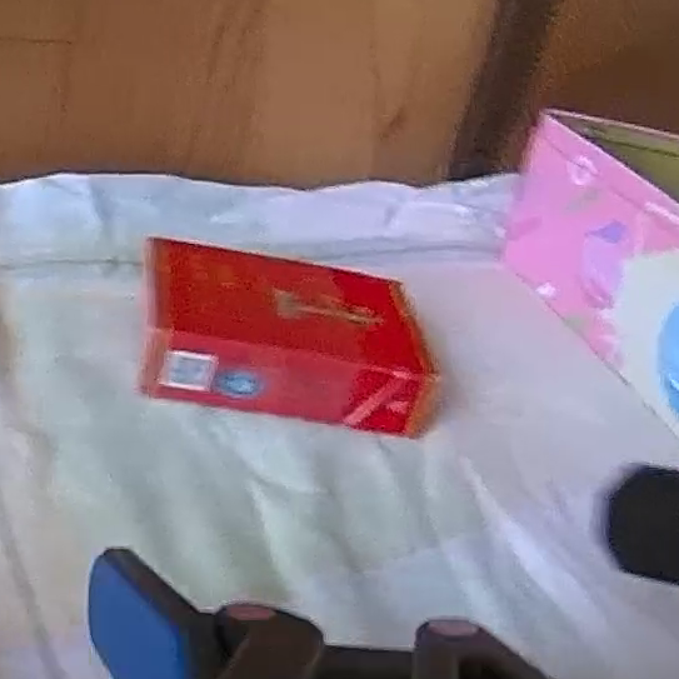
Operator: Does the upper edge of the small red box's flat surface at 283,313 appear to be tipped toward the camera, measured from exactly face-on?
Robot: Nope.
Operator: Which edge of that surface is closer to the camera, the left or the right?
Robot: The left edge.
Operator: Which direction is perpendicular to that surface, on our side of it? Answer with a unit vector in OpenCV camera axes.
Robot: x=0.31, y=-0.80, z=-0.51
